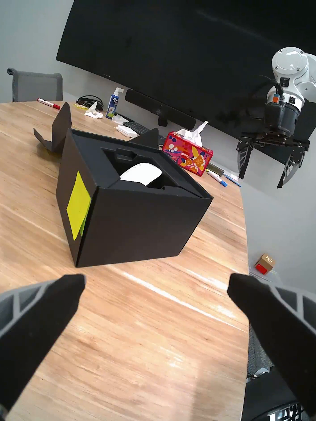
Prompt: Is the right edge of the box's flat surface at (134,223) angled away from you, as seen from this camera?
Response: yes

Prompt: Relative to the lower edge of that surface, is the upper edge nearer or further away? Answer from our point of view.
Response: nearer

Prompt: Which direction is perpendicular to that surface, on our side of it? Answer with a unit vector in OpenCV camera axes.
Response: x=0.45, y=0.60, z=-0.66

